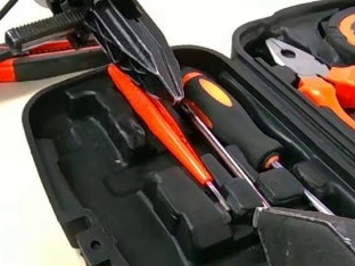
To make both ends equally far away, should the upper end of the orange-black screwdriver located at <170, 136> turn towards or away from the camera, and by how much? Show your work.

Ends: upper <110, 65>; lower <231, 208>
Axis, lower to upper (right, down, forward): [-0.57, -0.67, 0.48]
Result: Turn it towards the camera by 30°.

